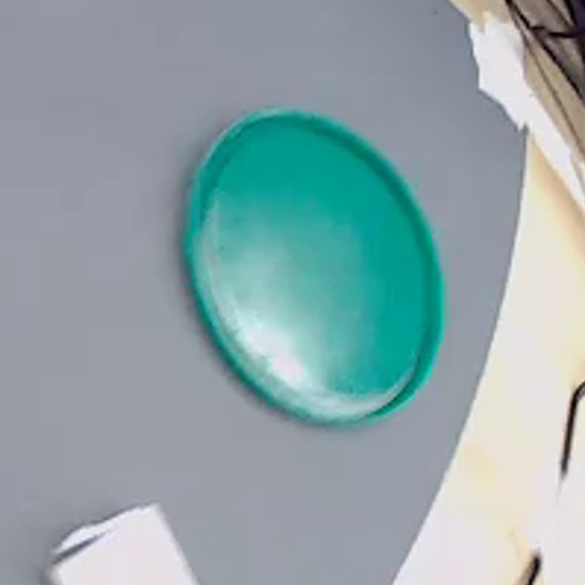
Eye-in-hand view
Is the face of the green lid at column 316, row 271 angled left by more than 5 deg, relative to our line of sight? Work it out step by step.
Normal (right, down, forward): [0.44, -0.26, -0.86]
Result: no
